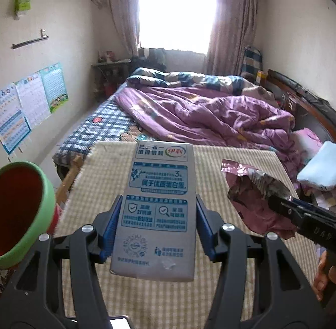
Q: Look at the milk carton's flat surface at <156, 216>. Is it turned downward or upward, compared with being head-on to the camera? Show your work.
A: Normal (right, down, forward): (0.02, -0.53, -0.85)
Result: upward
